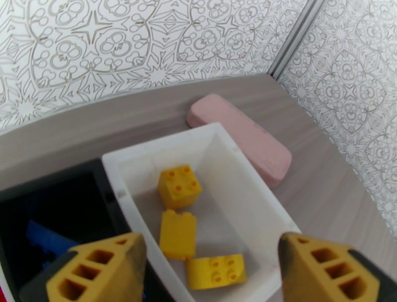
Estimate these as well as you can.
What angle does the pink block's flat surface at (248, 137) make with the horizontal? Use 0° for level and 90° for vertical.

3 degrees

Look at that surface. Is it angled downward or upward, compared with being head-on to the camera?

upward

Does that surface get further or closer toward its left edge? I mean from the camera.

closer

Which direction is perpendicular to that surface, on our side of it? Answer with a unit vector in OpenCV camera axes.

x=0.26, y=-0.54, z=-0.80

